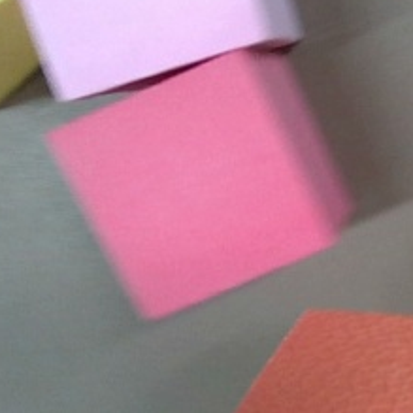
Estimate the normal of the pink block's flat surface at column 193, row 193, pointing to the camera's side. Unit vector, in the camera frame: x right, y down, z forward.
x=-0.26, y=0.20, z=-0.95
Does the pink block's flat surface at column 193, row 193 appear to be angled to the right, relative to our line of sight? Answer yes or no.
no
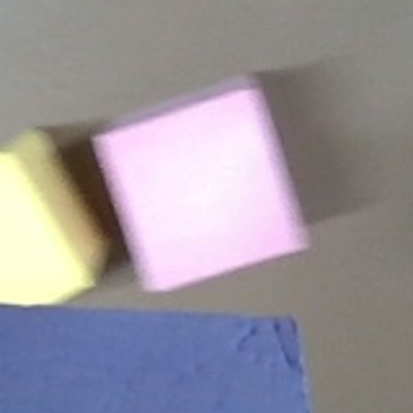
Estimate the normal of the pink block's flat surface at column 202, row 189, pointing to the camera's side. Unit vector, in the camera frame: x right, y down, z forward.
x=-0.03, y=0.21, z=-0.98
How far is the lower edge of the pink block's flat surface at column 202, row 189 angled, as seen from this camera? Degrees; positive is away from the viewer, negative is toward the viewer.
11
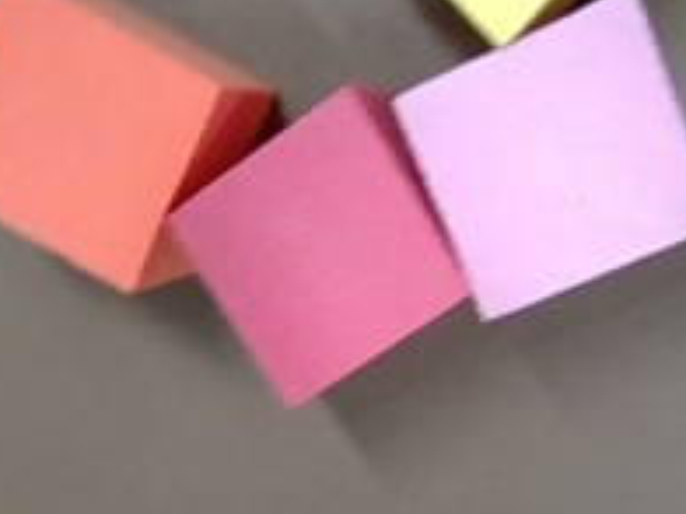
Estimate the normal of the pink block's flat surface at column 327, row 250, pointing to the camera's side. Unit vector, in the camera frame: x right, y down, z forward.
x=-0.20, y=0.09, z=-0.97
